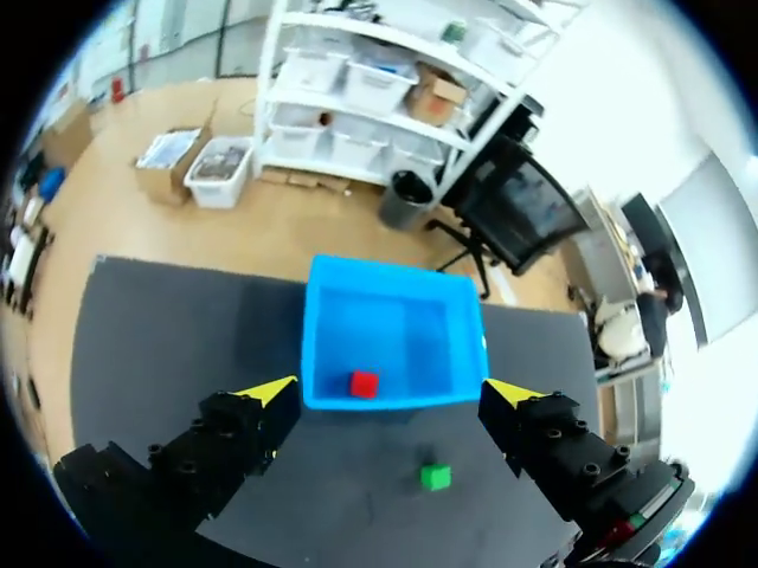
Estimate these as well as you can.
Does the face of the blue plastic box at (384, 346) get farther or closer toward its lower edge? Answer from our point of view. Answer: Closer.
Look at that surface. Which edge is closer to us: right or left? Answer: Left.
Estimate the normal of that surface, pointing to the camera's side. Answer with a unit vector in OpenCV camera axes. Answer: [0.33, -0.40, -0.86]
